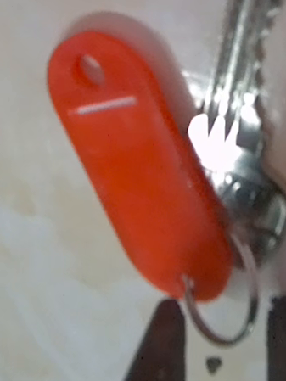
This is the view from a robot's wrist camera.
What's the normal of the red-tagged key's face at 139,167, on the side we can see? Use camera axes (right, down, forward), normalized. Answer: x=-0.46, y=0.58, z=-0.67
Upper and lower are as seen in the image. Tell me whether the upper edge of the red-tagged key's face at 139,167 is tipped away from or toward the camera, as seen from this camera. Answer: Toward the camera.
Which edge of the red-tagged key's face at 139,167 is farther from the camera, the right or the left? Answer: The left edge.
